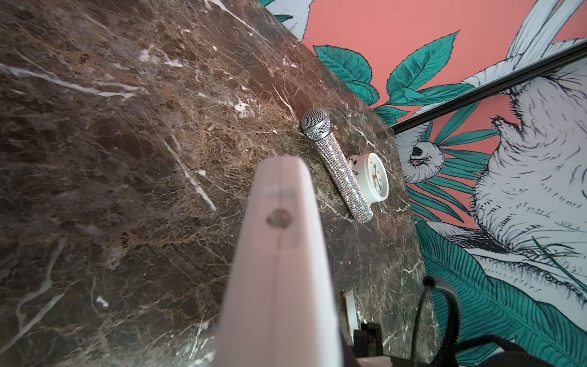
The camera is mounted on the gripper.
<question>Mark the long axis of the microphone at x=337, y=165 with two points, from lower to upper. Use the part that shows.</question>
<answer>x=367, y=221 and x=308, y=110</answer>
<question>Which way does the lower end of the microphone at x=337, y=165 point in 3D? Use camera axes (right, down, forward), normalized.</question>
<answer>(0.52, 0.79, 0.33)</answer>
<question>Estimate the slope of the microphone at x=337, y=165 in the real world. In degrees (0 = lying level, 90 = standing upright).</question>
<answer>2°</answer>
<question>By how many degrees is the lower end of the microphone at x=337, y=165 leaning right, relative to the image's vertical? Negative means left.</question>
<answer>28</answer>
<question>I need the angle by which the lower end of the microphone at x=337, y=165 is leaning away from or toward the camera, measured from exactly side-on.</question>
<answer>away from the camera by 23°</answer>
